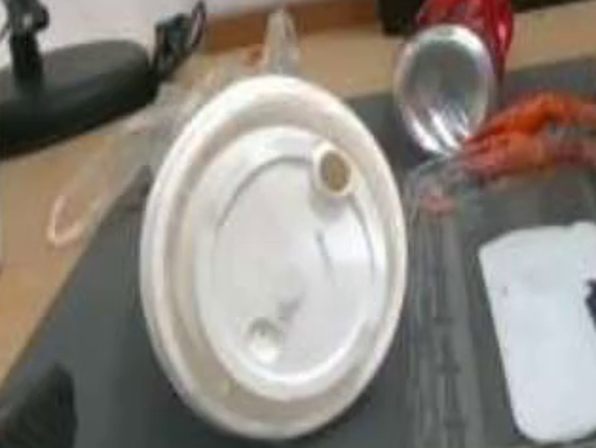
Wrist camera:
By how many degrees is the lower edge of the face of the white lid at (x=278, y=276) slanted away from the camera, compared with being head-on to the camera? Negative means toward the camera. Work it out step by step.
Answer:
Normal (right, down, forward): x=0.30, y=0.03, z=-0.95
Result: 4
